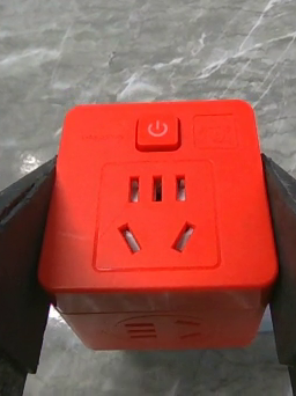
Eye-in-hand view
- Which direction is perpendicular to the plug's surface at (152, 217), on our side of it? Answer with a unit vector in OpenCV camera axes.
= (-0.09, -0.50, -0.86)
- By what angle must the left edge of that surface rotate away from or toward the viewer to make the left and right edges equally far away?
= turn it 5° toward the viewer
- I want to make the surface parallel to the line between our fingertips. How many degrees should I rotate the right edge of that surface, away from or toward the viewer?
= turn it 2° away from the viewer
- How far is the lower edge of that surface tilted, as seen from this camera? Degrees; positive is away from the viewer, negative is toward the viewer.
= -28
